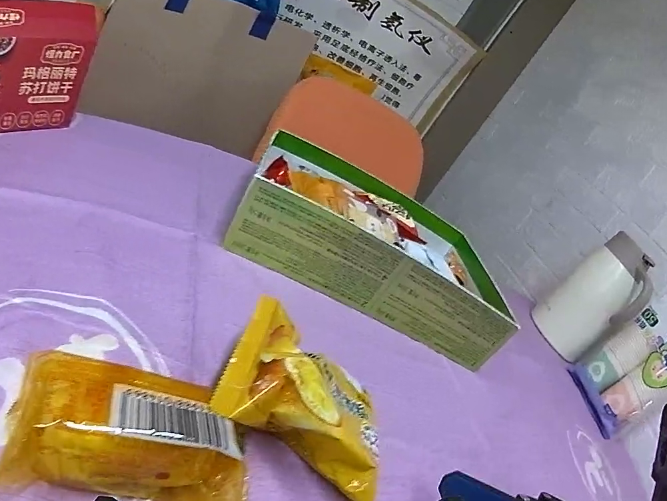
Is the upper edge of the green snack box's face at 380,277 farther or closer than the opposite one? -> closer
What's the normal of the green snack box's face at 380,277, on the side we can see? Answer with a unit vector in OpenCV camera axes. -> x=0.02, y=0.46, z=-0.89
